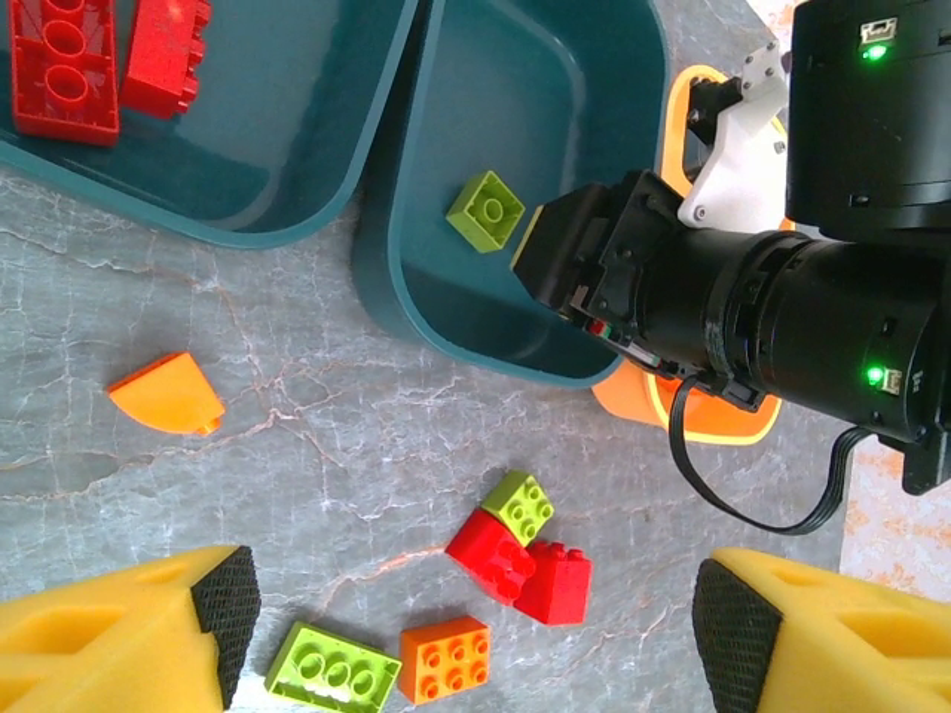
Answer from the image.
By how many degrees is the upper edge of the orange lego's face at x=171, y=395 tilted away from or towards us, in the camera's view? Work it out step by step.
Normal (right, down, forward): [0.59, 0.01, -0.81]
Result: 4° towards us
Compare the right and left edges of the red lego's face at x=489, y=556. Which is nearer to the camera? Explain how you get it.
Normal (right, down, forward): [0.43, -0.02, -0.90]
Result: the left edge
